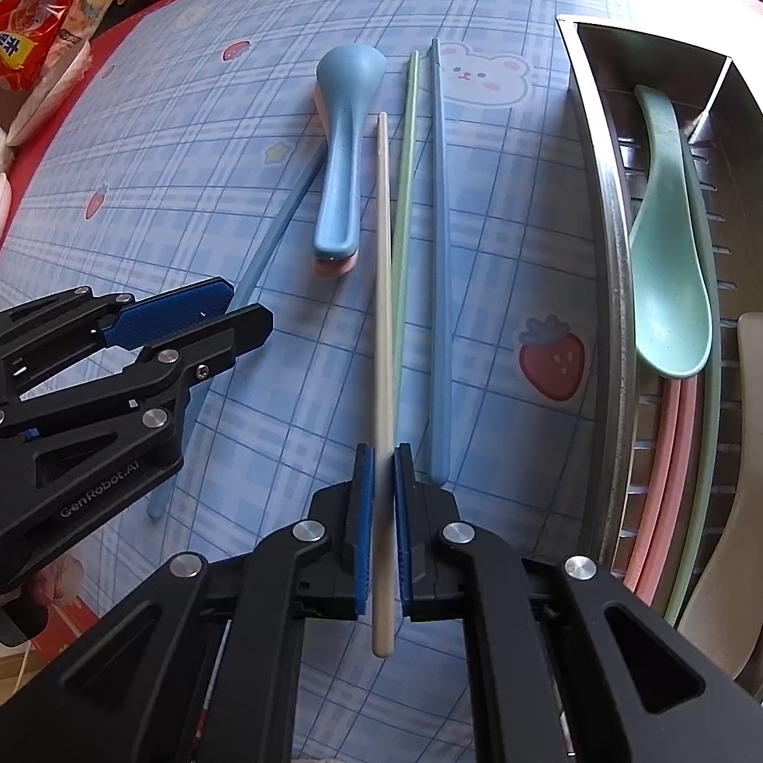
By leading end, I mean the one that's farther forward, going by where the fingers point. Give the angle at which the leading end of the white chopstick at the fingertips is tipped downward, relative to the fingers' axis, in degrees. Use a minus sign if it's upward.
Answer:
-55
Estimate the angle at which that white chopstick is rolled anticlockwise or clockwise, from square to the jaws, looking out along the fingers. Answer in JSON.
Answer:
{"direction": "none", "degrees": 0}
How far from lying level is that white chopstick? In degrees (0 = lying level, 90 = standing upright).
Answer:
9 degrees
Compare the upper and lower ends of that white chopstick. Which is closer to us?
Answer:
Lower
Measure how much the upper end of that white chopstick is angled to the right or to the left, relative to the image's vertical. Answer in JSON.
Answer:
{"direction": "none", "degrees": 0}
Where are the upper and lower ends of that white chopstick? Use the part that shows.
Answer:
(382, 112) and (383, 657)
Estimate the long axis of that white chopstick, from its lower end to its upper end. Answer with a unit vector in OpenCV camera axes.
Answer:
x=0.00, y=-0.96, z=0.28
